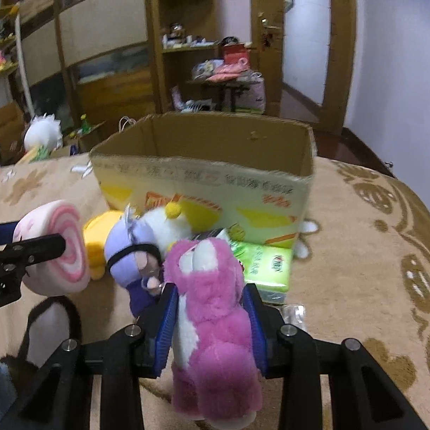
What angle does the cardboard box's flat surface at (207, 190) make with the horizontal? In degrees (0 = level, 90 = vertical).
90 degrees
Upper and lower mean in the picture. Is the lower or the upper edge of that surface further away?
the lower edge
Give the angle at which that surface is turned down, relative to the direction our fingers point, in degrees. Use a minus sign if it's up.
35
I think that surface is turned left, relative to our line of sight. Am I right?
yes
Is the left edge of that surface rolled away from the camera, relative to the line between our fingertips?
yes
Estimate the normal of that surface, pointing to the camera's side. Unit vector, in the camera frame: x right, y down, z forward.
(-0.33, 0.66, -0.67)
